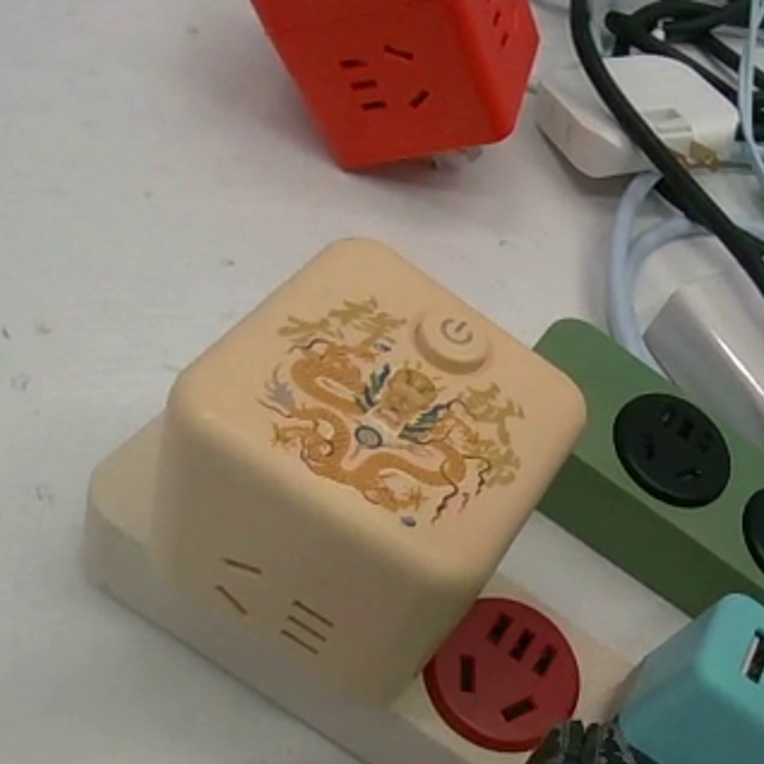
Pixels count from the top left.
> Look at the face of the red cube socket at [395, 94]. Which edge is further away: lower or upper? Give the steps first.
Normal (right, down, forward): x=-0.23, y=0.71, z=-0.66
Result: Lower.
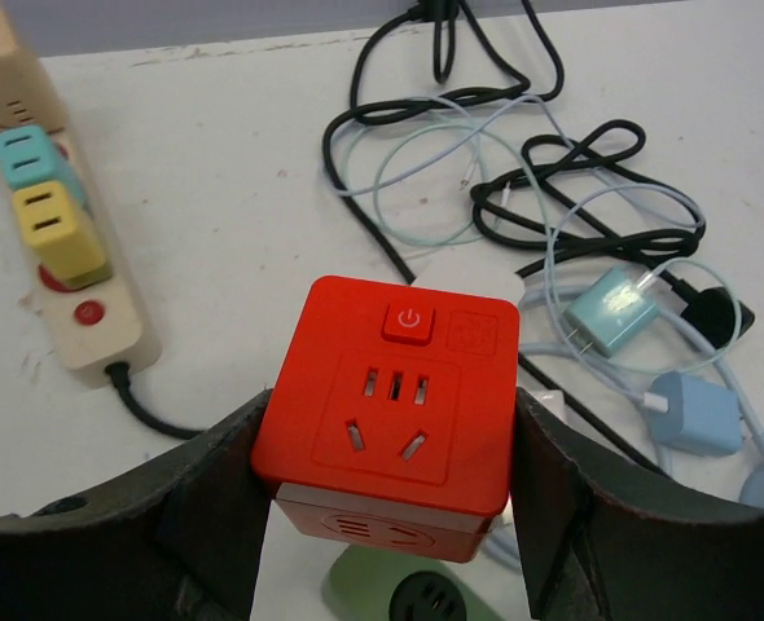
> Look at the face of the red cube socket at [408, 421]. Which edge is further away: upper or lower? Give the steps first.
Normal (right, down, forward): x=-0.06, y=-0.52, z=-0.86
Result: Upper.
